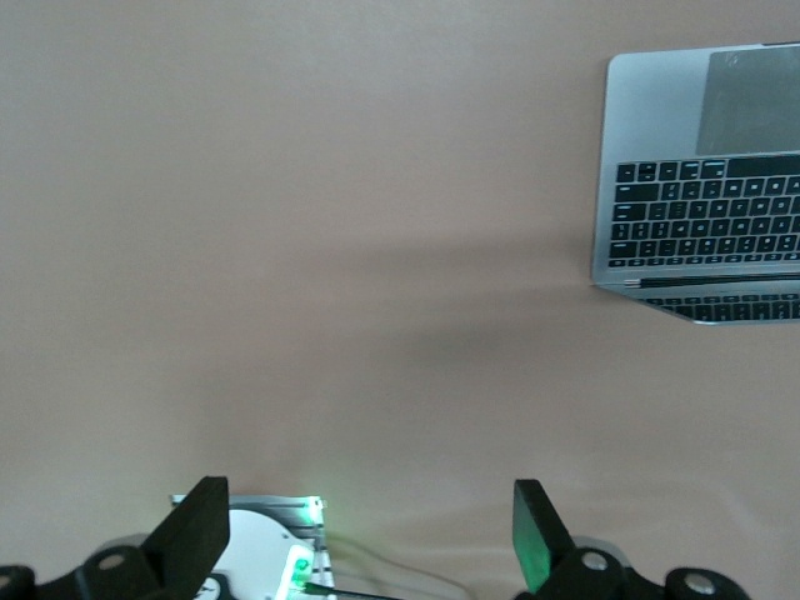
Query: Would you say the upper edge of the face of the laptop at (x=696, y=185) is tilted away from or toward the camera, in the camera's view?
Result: Toward
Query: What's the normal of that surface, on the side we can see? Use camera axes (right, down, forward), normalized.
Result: x=-0.04, y=0.36, z=-0.93
